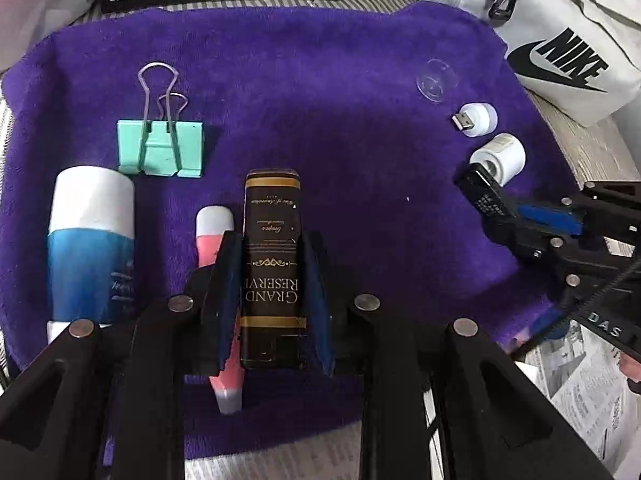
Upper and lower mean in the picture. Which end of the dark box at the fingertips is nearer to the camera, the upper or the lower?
Lower
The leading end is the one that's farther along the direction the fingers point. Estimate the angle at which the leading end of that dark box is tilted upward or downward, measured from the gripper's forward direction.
Up by 43°
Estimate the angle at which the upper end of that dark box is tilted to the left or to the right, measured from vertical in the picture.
Left by 1°
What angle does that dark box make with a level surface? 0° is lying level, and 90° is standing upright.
1°
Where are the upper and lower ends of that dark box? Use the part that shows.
[271, 169] and [272, 371]
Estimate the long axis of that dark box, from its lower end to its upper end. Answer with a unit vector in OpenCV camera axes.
(-0.07, -0.95, 0.29)
